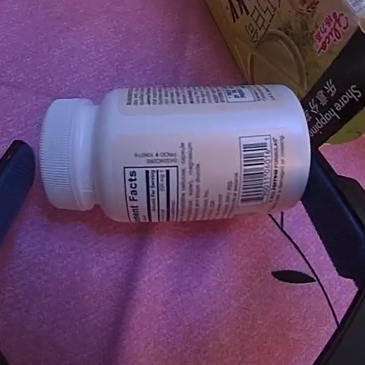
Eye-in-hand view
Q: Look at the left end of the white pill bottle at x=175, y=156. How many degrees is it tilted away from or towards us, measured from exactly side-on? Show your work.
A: Ends: left x=39, y=152; right x=310, y=148
Axis, right to left (right, down, forward): (-1.00, 0.01, -0.02)
Result: 0°
